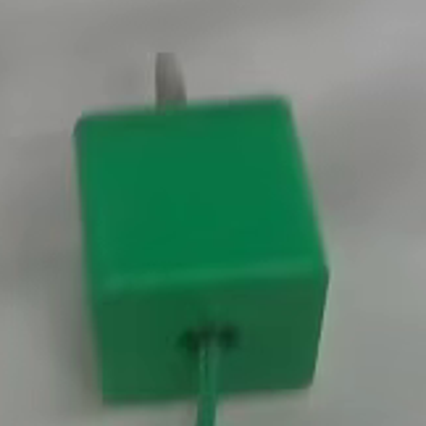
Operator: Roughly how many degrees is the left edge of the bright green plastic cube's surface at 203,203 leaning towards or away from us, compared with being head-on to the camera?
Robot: towards us by 1 deg
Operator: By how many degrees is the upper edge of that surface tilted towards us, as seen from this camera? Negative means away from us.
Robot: -38
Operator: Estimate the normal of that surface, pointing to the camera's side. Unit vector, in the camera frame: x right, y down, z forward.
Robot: x=0.01, y=-0.60, z=-0.80
